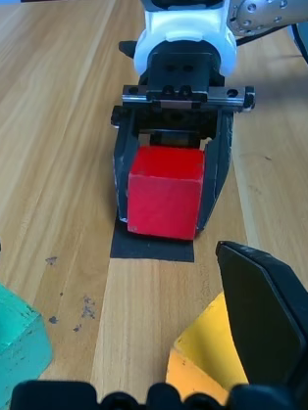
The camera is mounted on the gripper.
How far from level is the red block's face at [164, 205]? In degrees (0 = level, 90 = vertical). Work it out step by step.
Normal (right, down, forward): (-0.10, 0.50, -0.86)
Up: (0.03, -0.77, -0.64)
Result: 80 degrees
